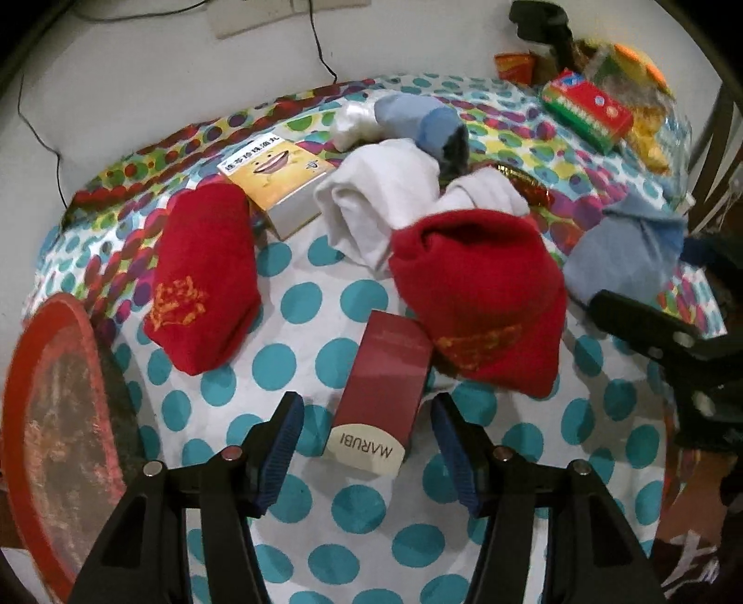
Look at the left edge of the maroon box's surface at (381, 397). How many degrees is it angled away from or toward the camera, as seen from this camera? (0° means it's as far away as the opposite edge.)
away from the camera by 1 degree

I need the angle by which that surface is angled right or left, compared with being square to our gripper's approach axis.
left by 6 degrees

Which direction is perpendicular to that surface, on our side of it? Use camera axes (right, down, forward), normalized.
x=-0.05, y=-0.45, z=-0.89

